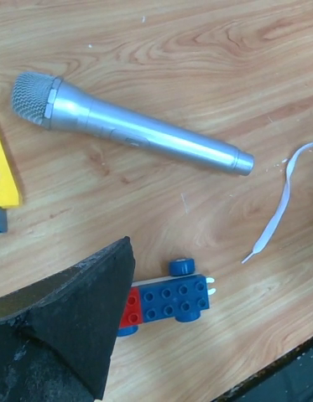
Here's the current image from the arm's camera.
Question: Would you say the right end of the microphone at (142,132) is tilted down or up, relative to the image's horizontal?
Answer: Down

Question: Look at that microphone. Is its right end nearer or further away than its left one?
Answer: Further away

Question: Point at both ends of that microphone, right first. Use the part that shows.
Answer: (253,166) and (11,92)

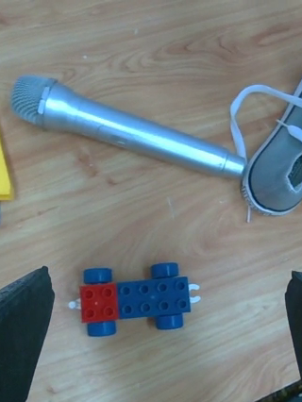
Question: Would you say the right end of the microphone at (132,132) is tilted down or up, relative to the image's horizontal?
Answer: Down

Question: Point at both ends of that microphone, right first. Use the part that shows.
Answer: (243,169) and (11,93)

